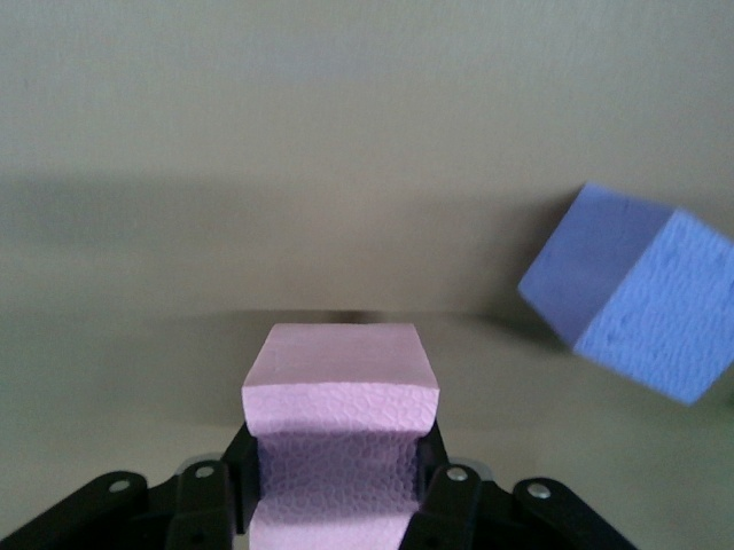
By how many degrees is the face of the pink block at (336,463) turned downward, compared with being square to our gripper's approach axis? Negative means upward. 5
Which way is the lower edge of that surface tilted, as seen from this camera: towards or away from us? away from us
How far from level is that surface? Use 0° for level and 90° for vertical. 12°
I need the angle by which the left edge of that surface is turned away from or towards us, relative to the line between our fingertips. towards us by 2°
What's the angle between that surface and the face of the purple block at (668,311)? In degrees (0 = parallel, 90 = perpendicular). 12°
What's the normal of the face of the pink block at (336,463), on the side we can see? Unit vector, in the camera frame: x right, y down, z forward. (0.02, 0.16, -0.99)
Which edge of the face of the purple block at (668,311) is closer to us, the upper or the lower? the upper edge
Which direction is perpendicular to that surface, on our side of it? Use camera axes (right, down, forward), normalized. (0.00, 0.36, -0.93)
